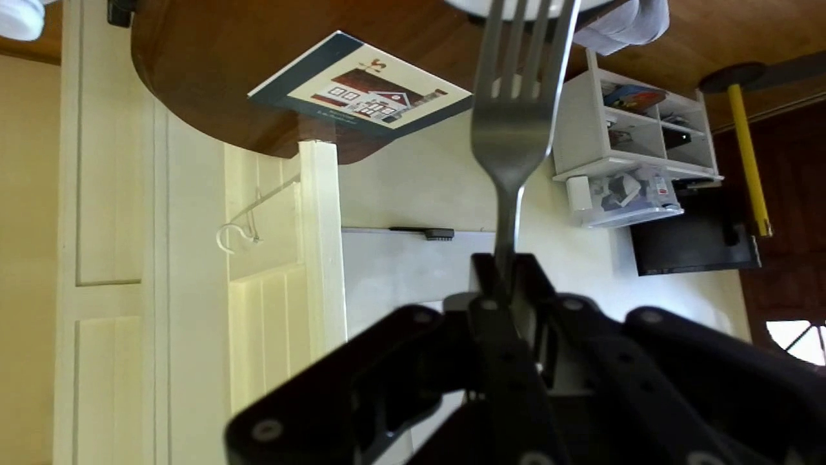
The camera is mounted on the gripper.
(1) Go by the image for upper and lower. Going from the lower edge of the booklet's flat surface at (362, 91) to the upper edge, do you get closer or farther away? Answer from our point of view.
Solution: Closer
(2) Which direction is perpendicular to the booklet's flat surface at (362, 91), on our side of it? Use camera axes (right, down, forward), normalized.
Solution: [0.07, 0.99, -0.16]
